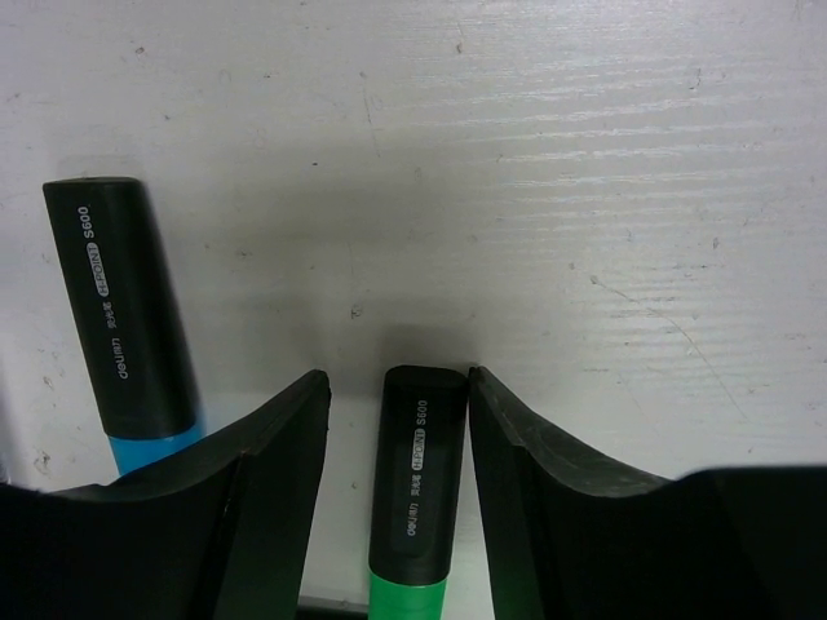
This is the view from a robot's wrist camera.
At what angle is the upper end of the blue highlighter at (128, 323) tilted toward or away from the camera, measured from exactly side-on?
toward by 19 degrees
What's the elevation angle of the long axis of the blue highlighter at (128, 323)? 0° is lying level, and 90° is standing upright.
4 degrees
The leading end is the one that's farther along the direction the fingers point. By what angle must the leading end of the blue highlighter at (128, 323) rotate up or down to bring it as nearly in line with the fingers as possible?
turn it down by 60 degrees
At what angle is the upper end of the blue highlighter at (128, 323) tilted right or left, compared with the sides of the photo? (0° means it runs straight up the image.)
left by 13 degrees
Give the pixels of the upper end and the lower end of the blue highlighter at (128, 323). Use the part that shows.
(94, 177) and (161, 462)
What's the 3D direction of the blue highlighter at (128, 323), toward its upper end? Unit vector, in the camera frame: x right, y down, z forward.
(-0.03, -0.94, -0.34)
